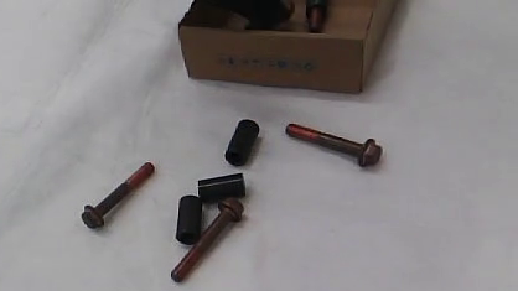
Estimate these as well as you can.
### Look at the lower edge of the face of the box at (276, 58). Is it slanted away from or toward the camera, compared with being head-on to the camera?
Away from the camera

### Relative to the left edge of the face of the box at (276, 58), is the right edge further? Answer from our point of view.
No

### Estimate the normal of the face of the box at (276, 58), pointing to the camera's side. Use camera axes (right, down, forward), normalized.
(-0.35, 0.67, -0.66)

